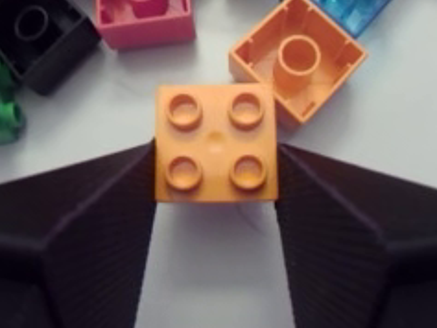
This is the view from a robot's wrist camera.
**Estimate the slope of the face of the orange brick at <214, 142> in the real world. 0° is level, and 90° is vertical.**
6 deg.

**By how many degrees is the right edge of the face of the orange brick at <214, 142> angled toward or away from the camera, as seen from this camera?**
0 deg.

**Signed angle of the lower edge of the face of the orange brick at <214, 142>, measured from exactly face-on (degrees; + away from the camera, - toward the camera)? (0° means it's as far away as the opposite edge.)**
-4

